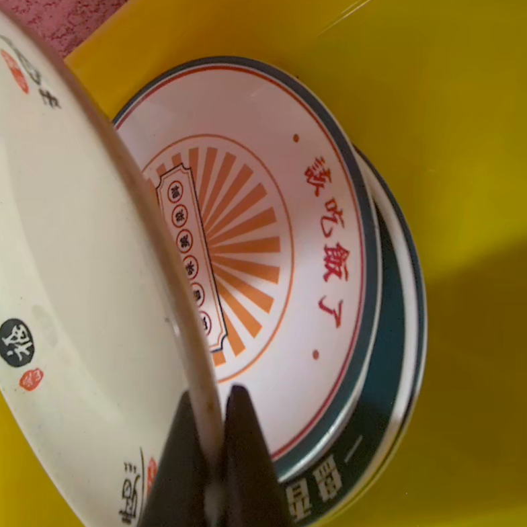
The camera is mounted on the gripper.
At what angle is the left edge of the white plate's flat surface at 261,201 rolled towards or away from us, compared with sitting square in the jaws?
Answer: away from us by 41 degrees
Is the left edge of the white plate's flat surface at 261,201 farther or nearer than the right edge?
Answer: farther
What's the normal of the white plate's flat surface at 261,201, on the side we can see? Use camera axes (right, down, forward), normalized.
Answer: [-0.55, 0.12, -0.83]
